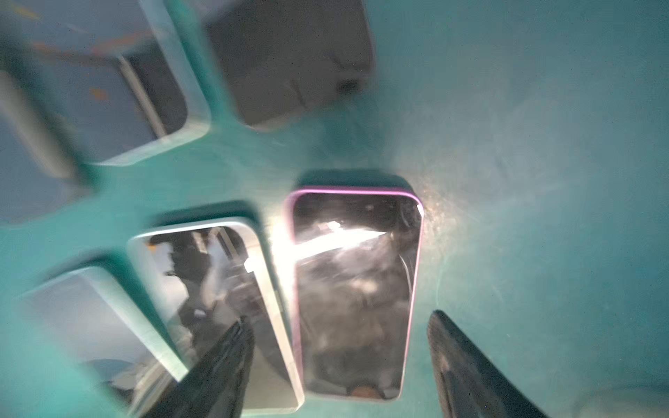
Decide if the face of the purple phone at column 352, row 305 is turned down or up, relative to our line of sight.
Down.
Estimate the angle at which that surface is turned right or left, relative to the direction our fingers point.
4 deg left.
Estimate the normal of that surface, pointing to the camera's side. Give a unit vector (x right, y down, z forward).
x=-0.07, y=0.37, z=-0.92
